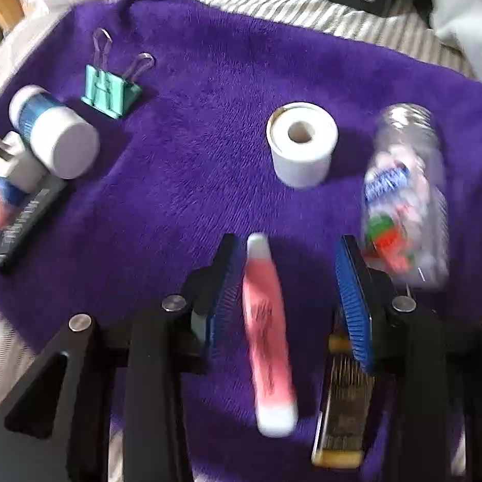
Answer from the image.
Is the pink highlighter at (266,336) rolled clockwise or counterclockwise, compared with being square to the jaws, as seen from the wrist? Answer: Counterclockwise
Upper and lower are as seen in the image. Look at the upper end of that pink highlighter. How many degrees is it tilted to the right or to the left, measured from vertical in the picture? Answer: To the left by 7 degrees
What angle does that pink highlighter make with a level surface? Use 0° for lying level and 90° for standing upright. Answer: 1 degree
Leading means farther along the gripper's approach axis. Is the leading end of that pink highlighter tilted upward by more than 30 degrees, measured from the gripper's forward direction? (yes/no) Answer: Yes
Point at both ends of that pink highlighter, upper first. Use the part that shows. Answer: (256,233) and (280,437)
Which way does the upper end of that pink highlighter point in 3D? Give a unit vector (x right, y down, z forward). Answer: x=-0.06, y=-0.97, z=0.24
